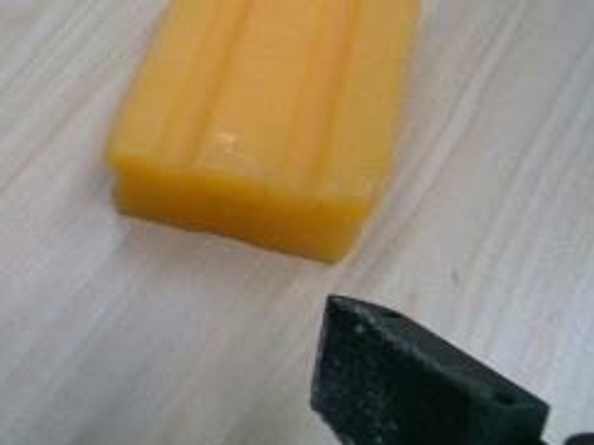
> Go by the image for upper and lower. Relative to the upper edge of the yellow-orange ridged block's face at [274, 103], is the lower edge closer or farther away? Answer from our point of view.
Closer
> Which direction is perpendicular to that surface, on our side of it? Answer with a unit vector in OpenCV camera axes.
(0.19, -0.52, -0.83)
